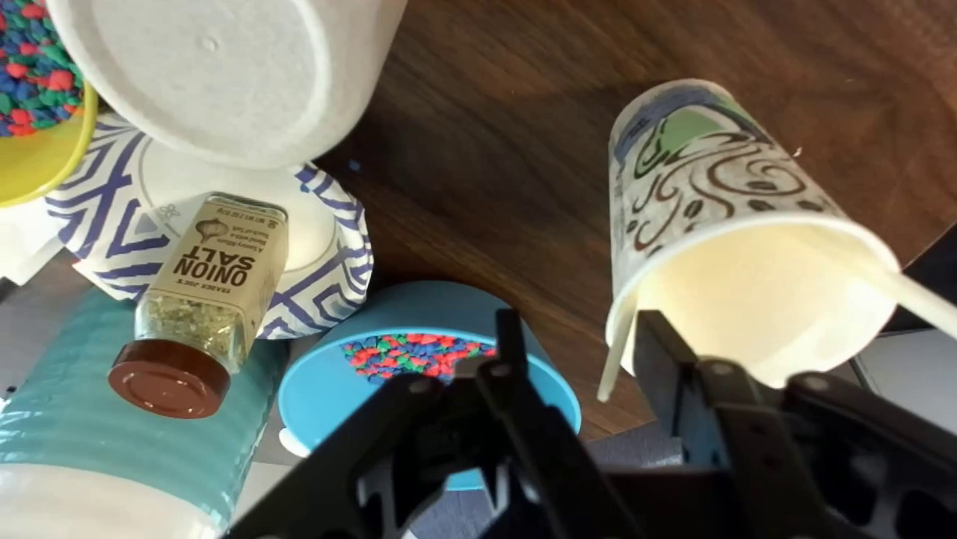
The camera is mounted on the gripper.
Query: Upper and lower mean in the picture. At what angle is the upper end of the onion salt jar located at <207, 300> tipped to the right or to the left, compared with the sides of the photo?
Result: 25° to the right
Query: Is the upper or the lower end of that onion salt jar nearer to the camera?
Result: The lower end
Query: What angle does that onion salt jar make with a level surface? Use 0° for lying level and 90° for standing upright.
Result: 85°
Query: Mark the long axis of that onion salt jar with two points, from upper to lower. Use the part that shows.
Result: <257, 196> and <153, 413>
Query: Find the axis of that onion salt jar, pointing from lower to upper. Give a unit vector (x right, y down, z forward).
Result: [0.05, -0.75, 0.65]
